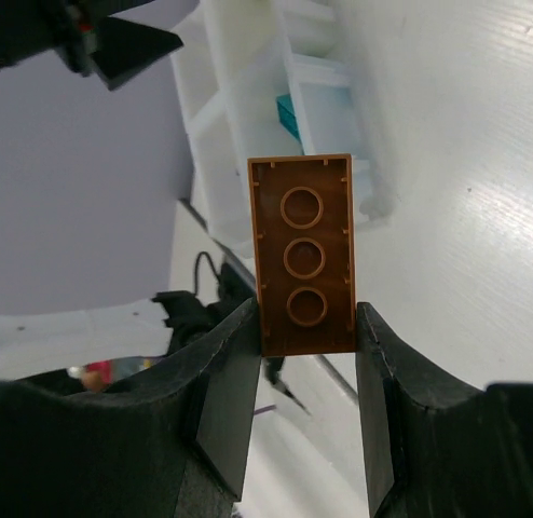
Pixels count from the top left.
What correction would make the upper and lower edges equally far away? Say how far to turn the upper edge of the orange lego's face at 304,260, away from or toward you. turn it away from me by 6 deg
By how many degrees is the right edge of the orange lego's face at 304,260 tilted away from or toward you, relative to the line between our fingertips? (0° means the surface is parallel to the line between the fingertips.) away by 2 deg
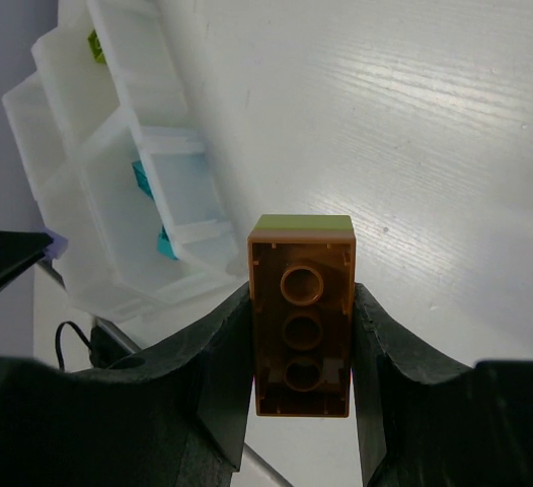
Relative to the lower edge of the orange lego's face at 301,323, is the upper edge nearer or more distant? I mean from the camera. nearer
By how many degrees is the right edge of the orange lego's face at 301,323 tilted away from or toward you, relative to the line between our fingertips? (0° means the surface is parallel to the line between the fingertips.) 0 deg
